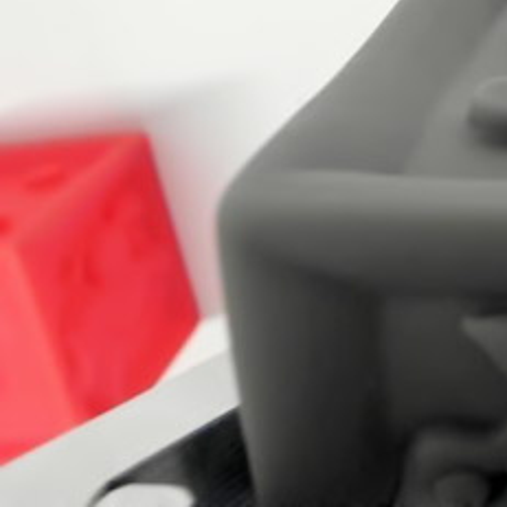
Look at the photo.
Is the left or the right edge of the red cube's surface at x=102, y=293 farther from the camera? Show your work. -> Normal (right, down, forward): (0.89, -0.06, -0.44)
Result: The right edge
